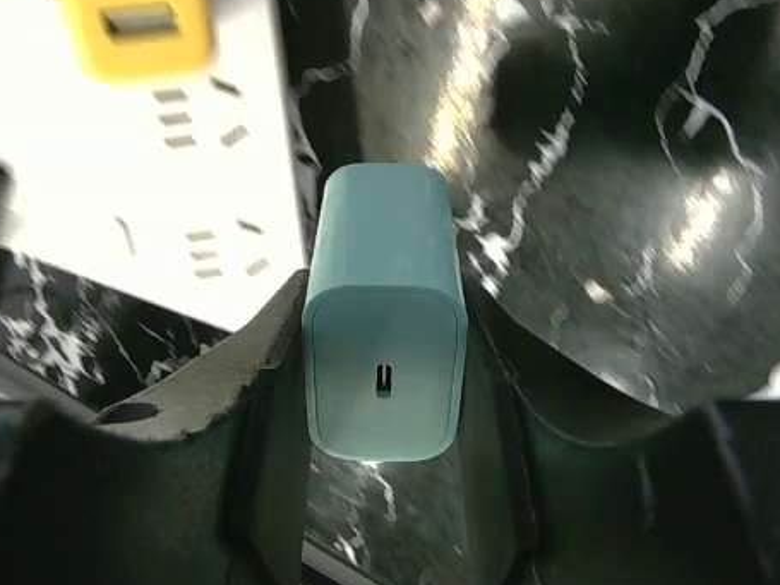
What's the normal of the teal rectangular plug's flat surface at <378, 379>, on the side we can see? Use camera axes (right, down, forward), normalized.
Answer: [0.01, 0.49, -0.87]
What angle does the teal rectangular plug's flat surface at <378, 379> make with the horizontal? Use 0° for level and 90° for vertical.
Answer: 27 deg
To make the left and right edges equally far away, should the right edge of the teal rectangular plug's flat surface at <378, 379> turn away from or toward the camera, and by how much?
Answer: turn it 1 deg away from the camera
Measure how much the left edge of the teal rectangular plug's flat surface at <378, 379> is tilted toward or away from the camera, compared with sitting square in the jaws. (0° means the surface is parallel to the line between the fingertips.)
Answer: 0 deg
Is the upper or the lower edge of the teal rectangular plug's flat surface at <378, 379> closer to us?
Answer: upper
